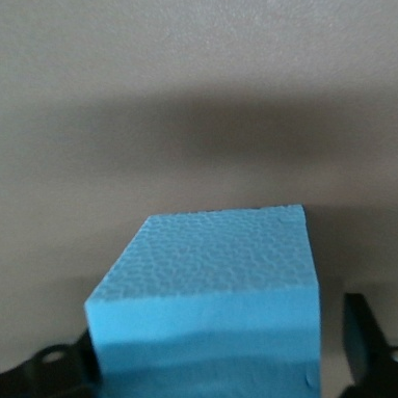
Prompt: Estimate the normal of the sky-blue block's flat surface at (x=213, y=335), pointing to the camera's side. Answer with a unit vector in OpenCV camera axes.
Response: x=-0.15, y=0.31, z=-0.94

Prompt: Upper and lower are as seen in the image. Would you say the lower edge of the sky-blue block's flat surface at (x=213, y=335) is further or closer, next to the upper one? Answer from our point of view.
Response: further

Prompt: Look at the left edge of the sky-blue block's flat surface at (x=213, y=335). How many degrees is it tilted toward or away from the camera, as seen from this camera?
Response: away from the camera by 7 degrees

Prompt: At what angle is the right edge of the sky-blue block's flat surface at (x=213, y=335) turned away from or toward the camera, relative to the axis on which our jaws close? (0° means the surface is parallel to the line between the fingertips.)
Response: away from the camera by 1 degree

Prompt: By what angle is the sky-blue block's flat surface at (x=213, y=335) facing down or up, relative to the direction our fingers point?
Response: down by 6 degrees

